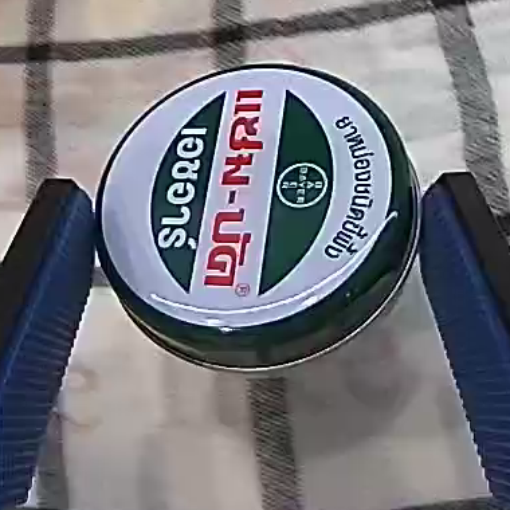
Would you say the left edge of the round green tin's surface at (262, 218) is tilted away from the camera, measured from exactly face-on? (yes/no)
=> Yes
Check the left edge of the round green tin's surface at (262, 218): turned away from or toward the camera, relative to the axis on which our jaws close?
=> Away
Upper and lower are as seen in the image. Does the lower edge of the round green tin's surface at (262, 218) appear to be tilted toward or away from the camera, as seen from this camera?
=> Toward
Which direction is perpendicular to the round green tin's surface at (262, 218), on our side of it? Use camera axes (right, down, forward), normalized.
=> [-0.17, -0.46, -0.87]
